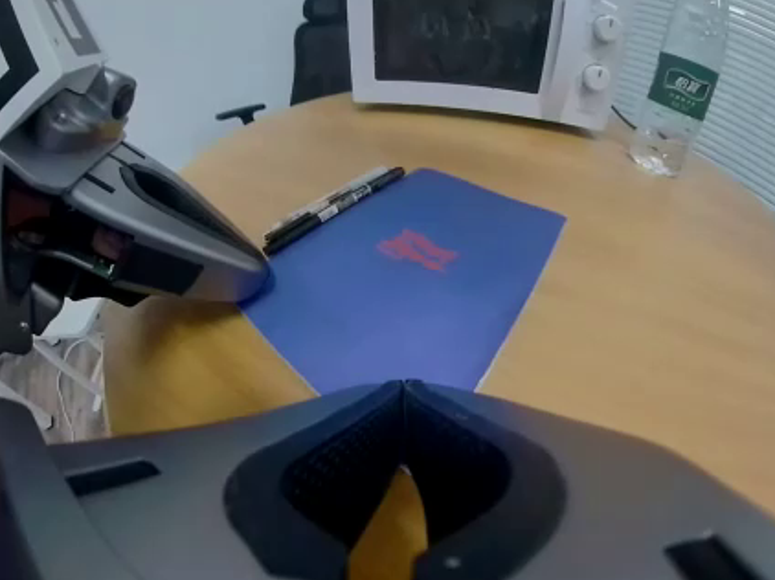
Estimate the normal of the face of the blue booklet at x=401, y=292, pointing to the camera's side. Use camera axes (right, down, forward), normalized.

(-0.04, -0.65, -0.76)

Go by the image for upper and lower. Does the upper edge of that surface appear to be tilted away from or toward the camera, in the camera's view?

away

